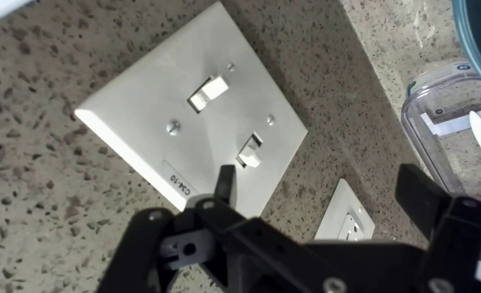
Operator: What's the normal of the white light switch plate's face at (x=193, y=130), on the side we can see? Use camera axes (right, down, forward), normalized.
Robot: (0.64, -0.13, -0.76)
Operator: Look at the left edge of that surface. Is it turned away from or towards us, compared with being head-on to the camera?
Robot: Towards us
